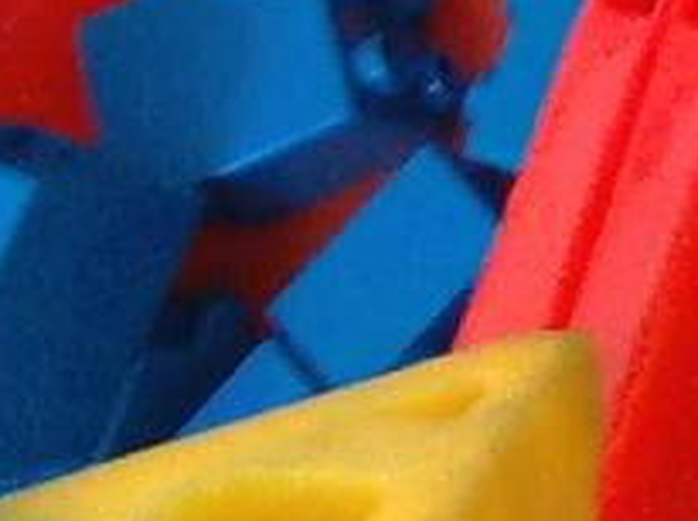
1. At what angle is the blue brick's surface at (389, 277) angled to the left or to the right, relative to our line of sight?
Left by 29 degrees.
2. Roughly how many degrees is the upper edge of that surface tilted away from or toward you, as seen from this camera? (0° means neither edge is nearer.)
Toward by 1 degree.
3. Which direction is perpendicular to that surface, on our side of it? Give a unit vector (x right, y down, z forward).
(-0.51, 0.01, -0.86)
